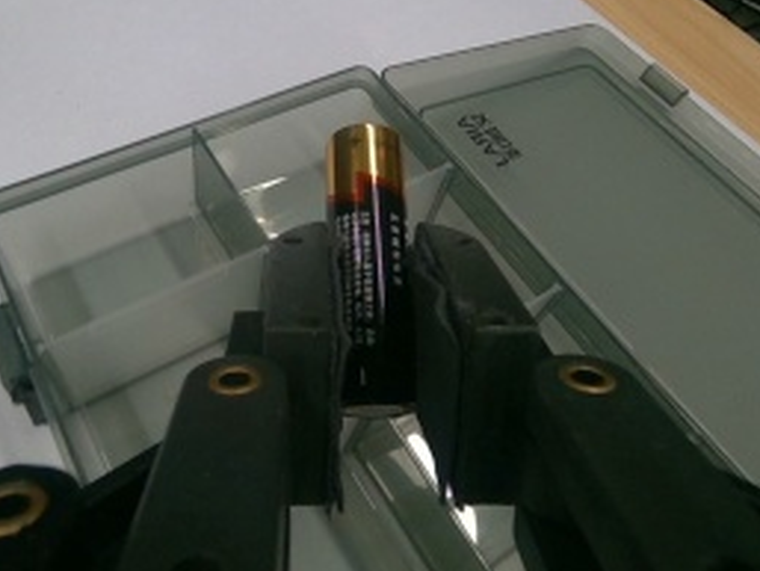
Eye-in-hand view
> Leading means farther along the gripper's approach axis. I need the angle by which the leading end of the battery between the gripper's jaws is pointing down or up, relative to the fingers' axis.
Up by 57 degrees.
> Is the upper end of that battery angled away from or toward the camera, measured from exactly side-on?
Away.
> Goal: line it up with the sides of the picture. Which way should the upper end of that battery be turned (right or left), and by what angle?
Turn it right by 5 degrees.
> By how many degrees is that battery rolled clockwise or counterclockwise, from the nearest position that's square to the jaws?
Counterclockwise by 4 degrees.
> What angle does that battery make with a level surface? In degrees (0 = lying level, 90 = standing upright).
18 degrees.
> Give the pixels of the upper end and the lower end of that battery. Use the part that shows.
(361, 124) and (384, 415)
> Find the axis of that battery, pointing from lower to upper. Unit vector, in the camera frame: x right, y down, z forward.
(-0.08, -0.98, 0.18)
